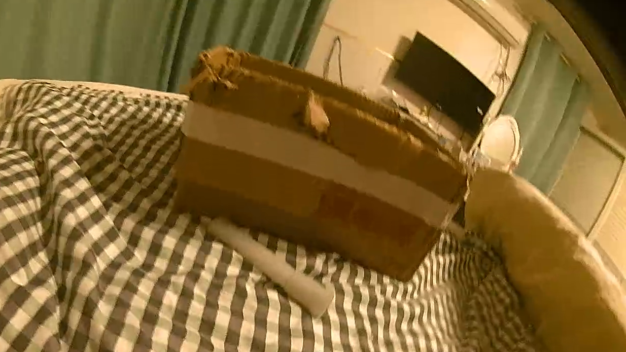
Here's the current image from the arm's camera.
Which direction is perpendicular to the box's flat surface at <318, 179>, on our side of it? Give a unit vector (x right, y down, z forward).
x=0.11, y=0.49, z=-0.86
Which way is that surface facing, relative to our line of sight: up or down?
down
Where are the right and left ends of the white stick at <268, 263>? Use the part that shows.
<326, 310> and <208, 219>
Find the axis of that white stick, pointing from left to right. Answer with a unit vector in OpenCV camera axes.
x=0.81, y=0.49, z=-0.32
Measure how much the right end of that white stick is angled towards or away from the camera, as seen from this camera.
18° towards the camera
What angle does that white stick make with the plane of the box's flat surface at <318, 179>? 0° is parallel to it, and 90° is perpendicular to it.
37°
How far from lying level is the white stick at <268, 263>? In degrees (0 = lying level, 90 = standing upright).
2°
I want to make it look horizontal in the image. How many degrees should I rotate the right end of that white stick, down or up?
turn it 38° up
